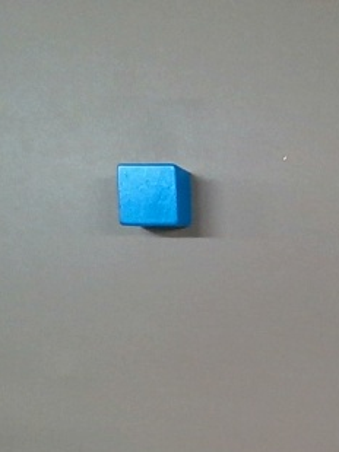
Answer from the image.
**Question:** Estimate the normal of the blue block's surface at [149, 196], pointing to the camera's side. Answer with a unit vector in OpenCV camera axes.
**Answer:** [-0.23, 0.02, -0.97]

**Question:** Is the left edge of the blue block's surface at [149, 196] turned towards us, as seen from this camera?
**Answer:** No.

